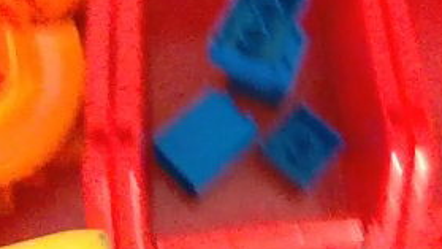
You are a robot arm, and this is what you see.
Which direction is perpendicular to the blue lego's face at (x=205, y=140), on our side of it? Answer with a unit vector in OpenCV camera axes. x=0.08, y=-0.30, z=-0.95
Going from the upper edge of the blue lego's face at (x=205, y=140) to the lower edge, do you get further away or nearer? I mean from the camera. Nearer
